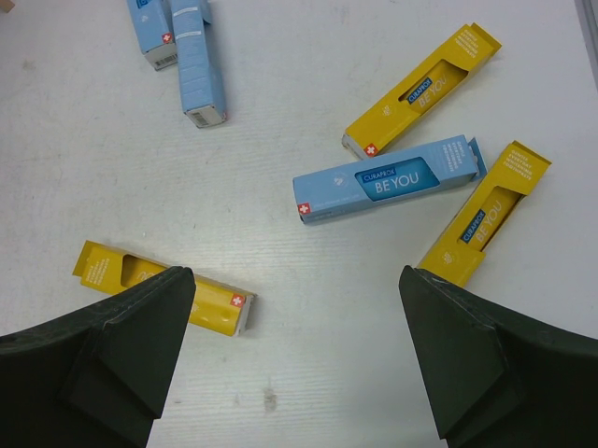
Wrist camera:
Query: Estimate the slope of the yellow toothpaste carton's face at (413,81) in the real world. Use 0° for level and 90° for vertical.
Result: 7 degrees
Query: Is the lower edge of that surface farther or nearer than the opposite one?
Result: nearer
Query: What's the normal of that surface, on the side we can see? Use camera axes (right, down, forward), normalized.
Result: [-0.02, -0.14, -0.99]
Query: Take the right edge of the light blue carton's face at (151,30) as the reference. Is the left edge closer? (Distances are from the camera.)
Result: no
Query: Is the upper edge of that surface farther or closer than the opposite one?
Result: farther
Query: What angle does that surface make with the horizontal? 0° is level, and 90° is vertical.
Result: 4 degrees
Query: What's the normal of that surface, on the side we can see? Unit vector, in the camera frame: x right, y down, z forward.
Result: [-0.18, -0.18, -0.97]
